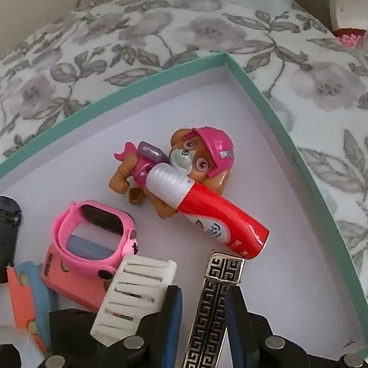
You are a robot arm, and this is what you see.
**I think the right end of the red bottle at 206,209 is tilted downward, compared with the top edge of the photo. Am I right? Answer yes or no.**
yes

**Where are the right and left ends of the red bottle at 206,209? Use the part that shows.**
262,249 and 150,170

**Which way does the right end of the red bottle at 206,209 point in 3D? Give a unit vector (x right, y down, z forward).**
(0.81, 0.57, -0.11)

